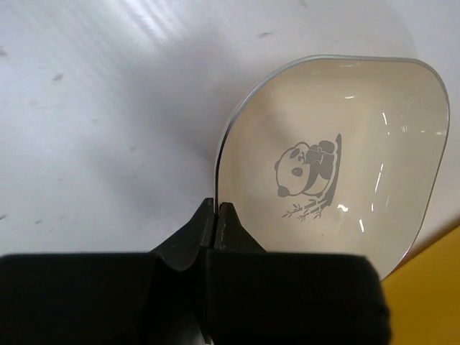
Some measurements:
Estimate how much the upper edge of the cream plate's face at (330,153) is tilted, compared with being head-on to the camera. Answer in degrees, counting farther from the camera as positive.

-18

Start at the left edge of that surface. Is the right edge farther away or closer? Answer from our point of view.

farther away

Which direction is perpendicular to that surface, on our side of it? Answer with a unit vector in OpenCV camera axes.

x=0.22, y=0.32, z=-0.92

